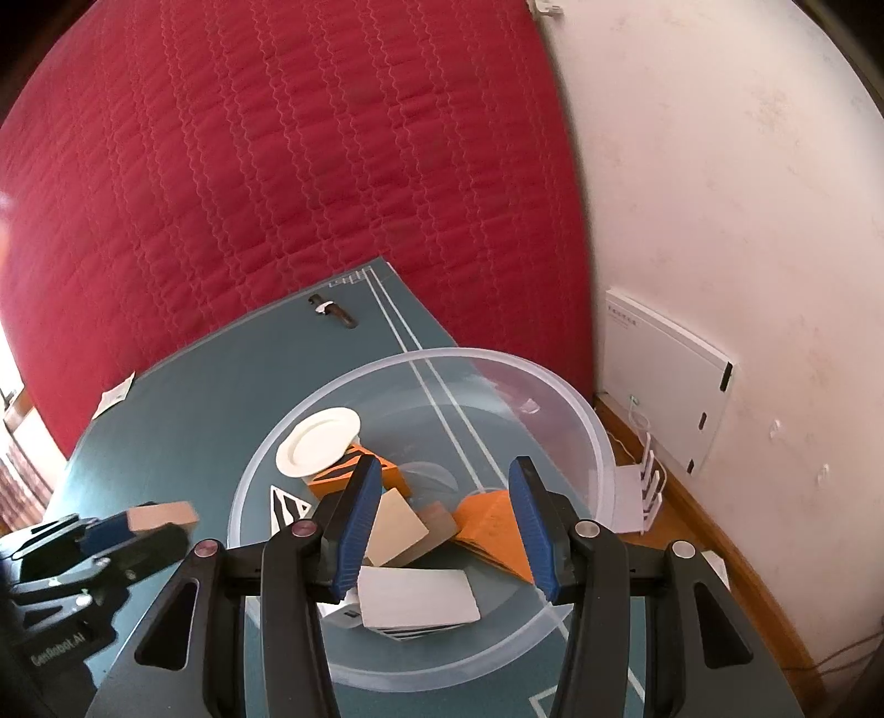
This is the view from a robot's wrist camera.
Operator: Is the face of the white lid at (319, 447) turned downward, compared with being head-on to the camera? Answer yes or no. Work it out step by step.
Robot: Normal (right, down, forward): x=-0.35, y=-0.82, z=-0.46
Result: No
